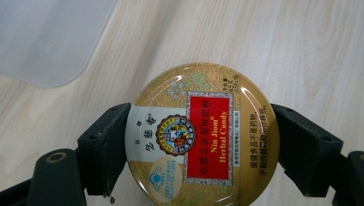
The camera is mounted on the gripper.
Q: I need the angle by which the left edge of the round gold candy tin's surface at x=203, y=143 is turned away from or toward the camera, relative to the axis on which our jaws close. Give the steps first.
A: Normal (right, down, forward): x=-0.04, y=-0.09, z=-0.99
Line between the fingertips: x=1.00, y=0.01, z=0.00
Result: 2° away from the camera
